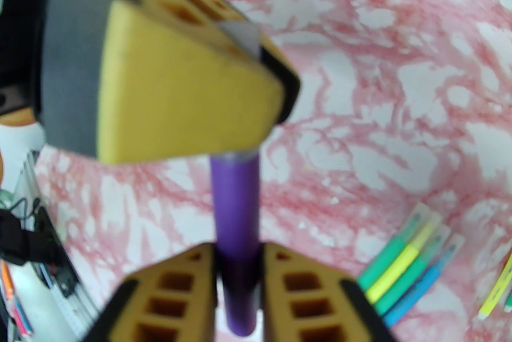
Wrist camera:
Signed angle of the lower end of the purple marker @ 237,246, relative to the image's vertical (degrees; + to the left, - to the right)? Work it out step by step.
Ends: lower 243,336; upper 232,151
Result: -3
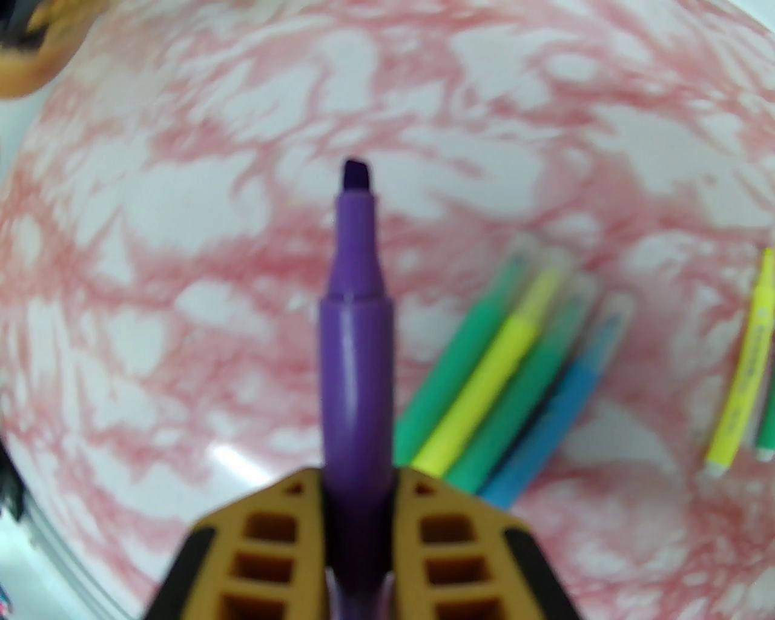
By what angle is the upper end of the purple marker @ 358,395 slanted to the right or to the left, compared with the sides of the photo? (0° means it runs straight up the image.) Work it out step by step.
Ends: upper 354,160; lower 363,619
Result: Left by 1°
